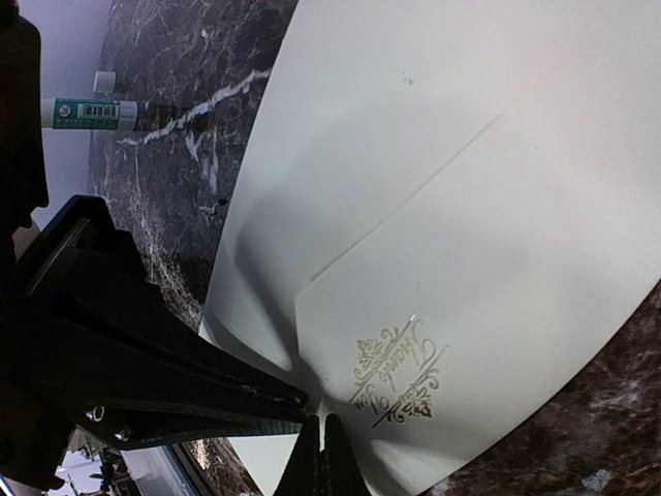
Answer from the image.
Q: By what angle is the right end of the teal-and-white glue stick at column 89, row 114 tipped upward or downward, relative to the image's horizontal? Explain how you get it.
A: Ends: right column 137, row 117; left column 40, row 113
Result: down by 3°
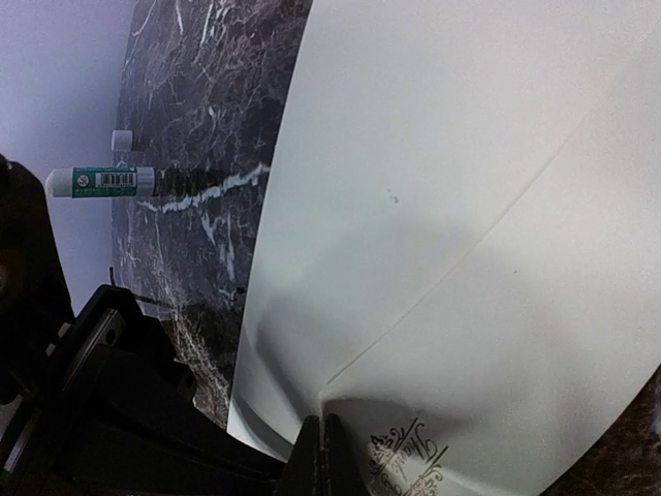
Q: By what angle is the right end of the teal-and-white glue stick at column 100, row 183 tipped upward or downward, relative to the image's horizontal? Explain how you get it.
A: Ends: right column 155, row 181; left column 44, row 186
Result: up by 3°
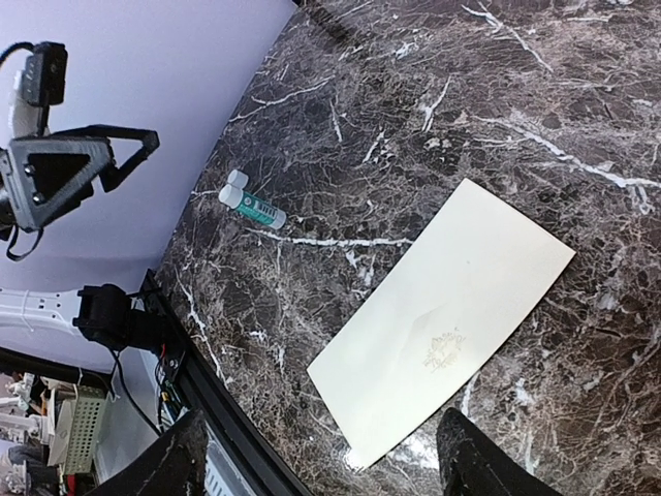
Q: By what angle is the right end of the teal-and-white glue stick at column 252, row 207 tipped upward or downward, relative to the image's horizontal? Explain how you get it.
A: Ends: right column 284, row 223; left column 220, row 191
Result: down by 27°
